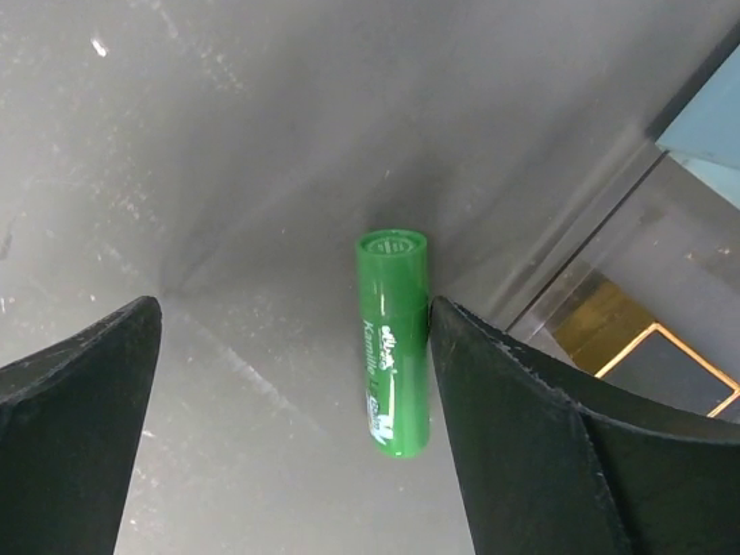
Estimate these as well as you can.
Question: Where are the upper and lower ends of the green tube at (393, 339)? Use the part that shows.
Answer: (388, 230) and (399, 457)

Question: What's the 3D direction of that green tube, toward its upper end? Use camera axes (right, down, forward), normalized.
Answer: (-0.06, -0.91, -0.40)

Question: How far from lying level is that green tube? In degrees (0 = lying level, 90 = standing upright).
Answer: 2 deg

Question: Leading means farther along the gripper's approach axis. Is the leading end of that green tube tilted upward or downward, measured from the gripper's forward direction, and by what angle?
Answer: up by 59 deg

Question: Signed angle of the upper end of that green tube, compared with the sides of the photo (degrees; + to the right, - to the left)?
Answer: -3

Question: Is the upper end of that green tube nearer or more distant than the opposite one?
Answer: nearer

